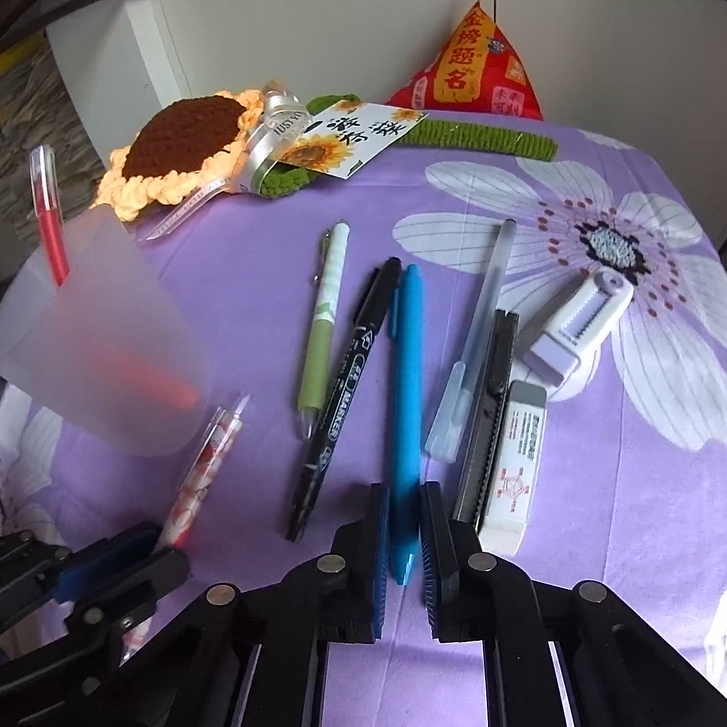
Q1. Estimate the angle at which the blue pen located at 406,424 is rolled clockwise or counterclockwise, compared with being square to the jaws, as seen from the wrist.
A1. CW by 1°

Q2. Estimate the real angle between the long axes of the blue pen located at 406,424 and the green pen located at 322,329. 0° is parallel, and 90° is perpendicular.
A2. 0°

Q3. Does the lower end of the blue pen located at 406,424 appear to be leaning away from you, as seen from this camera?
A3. No

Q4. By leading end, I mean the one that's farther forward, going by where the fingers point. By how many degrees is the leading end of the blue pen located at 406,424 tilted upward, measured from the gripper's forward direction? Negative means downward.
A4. 50

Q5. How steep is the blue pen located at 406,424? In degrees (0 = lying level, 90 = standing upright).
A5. 0°

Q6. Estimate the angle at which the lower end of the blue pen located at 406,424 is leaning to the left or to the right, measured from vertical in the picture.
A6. Left by 1°

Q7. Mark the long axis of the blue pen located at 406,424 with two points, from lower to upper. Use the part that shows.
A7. 403,585 and 409,263

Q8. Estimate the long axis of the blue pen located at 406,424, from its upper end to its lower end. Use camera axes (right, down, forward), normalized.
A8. x=-0.07, y=0.86, z=-0.51

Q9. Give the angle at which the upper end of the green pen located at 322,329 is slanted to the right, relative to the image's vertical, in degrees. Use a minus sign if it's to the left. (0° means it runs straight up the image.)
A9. 9

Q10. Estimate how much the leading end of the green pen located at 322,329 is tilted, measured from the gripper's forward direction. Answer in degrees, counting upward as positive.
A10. 50

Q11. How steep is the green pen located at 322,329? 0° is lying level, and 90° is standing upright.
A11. 1°

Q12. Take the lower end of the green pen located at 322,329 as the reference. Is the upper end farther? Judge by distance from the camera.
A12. Yes

